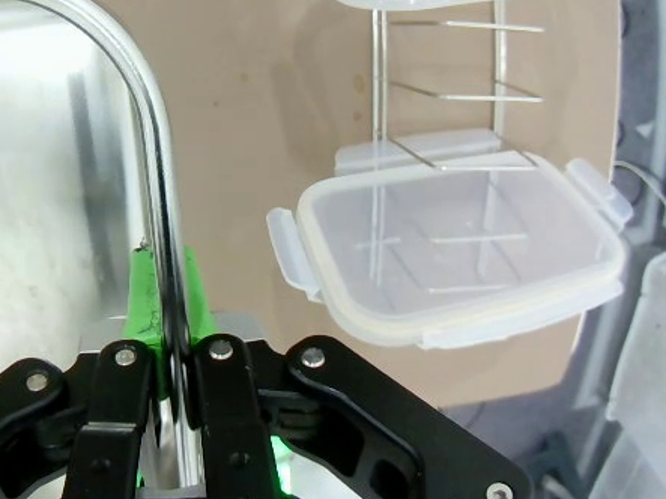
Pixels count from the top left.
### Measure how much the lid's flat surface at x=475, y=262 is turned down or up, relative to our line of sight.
Up by 57°

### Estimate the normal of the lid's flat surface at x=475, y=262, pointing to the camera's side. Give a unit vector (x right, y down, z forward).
(-0.01, -0.85, -0.53)

